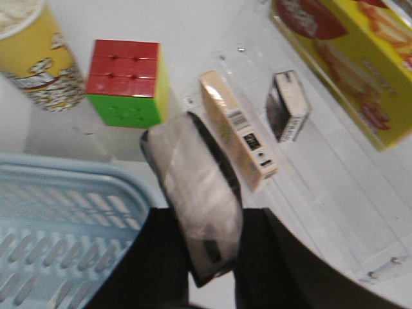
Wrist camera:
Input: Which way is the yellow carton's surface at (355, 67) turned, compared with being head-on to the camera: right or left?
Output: Left
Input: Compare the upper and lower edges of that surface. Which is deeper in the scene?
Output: The lower edge
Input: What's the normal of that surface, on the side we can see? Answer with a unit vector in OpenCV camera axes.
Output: (-0.87, 0.46, -0.18)
